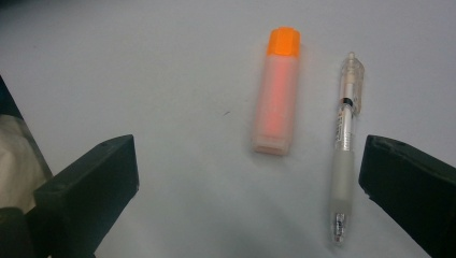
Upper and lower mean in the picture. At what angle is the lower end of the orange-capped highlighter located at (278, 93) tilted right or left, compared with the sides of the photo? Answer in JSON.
{"direction": "left", "degrees": 7}
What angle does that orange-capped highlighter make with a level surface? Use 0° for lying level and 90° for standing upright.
3 degrees
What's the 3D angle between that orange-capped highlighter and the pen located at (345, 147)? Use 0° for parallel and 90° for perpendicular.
7 degrees
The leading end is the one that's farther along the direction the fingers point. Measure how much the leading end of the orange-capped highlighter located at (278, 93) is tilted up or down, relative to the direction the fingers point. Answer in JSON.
{"direction": "up", "degrees": 44}
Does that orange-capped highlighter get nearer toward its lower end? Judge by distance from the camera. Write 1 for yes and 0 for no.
1
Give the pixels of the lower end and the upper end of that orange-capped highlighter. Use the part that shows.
(270, 153) and (286, 27)
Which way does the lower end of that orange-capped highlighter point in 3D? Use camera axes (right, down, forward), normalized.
(-0.20, 0.86, -0.47)
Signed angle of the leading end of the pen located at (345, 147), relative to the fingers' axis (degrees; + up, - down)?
41
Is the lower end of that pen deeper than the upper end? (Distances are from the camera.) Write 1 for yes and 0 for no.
0
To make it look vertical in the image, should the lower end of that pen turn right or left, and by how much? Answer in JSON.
{"turn": "right", "degrees": 5}
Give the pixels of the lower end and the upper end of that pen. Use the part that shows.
(336, 244) and (353, 52)
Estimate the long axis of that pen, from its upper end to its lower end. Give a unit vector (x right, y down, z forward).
(-0.32, 0.81, -0.48)
